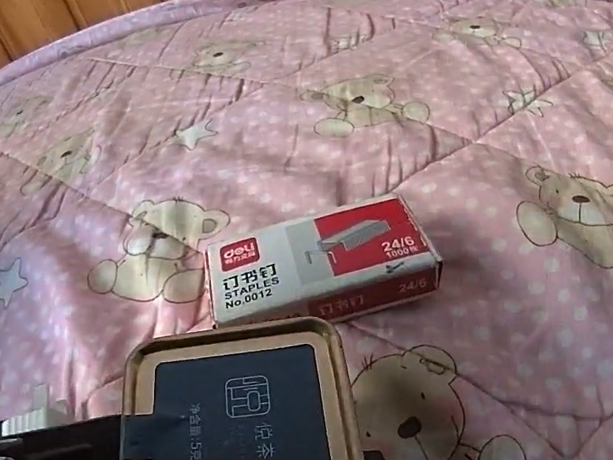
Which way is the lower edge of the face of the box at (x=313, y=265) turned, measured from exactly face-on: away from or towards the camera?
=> towards
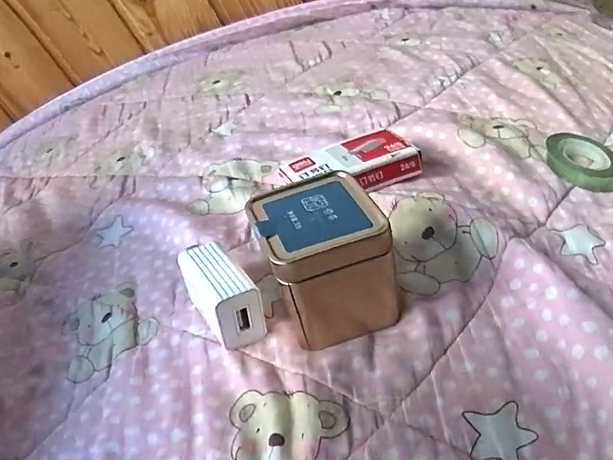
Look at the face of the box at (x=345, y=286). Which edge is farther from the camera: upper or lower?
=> lower
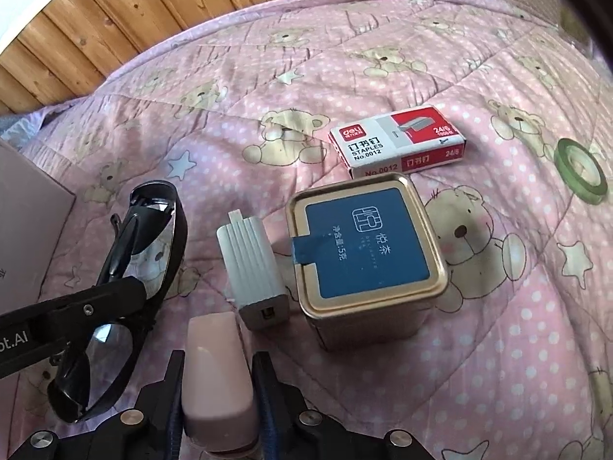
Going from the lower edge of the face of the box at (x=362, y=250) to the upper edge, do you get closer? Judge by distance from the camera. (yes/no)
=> no
